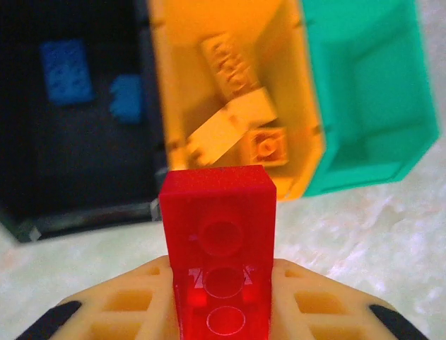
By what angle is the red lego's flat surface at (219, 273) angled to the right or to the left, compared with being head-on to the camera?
4° to the right

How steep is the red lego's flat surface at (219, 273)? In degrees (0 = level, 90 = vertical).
22°

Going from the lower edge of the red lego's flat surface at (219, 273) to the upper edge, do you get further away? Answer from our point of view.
Nope

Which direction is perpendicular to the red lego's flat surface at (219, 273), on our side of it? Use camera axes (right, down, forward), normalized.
[0.07, 0.29, -0.95]

